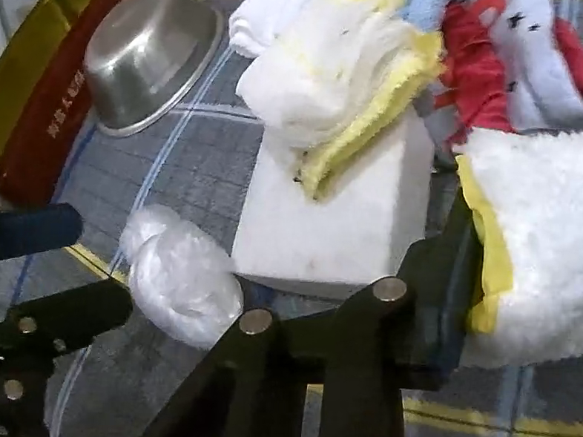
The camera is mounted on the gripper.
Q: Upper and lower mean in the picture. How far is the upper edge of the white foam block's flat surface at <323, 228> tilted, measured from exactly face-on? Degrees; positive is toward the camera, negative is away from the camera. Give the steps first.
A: Normal (right, down, forward): x=-0.59, y=-0.32, z=-0.74
Result: -21
